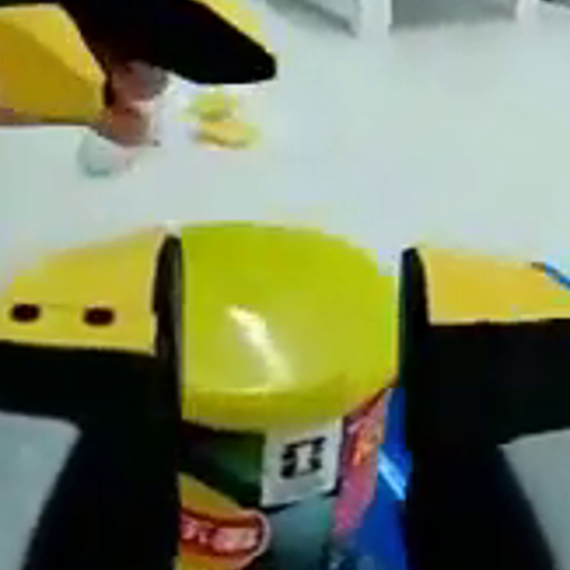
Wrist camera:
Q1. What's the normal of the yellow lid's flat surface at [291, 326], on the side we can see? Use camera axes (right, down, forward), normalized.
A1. [0.11, -0.75, -0.65]

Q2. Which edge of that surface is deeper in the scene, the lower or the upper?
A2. upper

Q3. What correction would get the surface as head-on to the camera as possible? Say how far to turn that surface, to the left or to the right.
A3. turn it 9° left

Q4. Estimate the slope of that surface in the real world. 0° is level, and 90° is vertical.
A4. 7°

